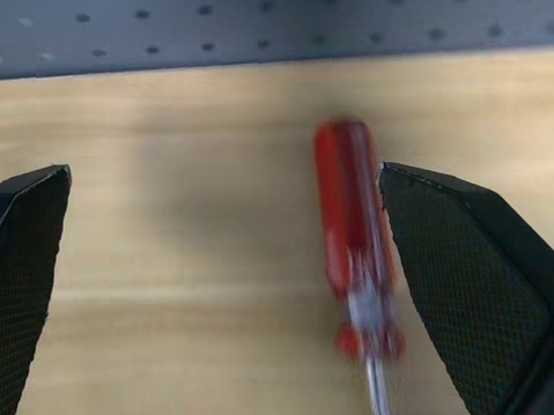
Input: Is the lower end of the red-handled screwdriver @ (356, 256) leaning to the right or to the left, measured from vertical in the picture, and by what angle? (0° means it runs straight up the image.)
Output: 8° right
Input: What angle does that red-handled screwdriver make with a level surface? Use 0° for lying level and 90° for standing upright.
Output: 5°
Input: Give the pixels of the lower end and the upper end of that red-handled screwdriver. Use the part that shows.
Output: (377, 414) and (338, 120)
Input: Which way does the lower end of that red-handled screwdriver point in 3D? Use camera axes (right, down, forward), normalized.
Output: x=0.06, y=0.97, z=-0.22
